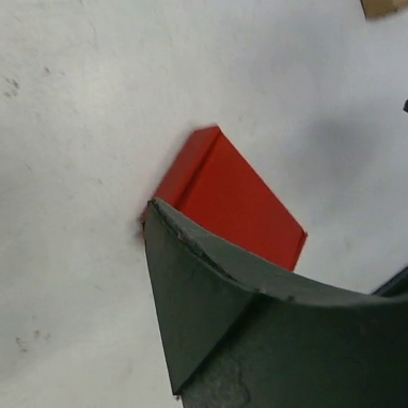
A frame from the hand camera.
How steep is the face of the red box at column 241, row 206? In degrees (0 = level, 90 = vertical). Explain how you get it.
Normal (right, down, forward): (0.76, 0.00, -0.65)
Up: (0.71, 0.01, -0.70)
Result: 4°

